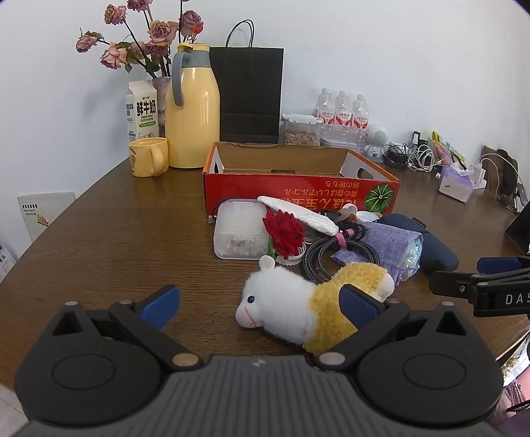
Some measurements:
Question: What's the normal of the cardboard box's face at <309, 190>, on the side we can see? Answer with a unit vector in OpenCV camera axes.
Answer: x=0.12, y=0.52, z=-0.84

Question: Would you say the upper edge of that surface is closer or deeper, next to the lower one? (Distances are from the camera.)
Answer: closer

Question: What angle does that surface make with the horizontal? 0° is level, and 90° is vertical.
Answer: 87°

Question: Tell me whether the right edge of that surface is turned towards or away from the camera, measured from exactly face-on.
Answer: away

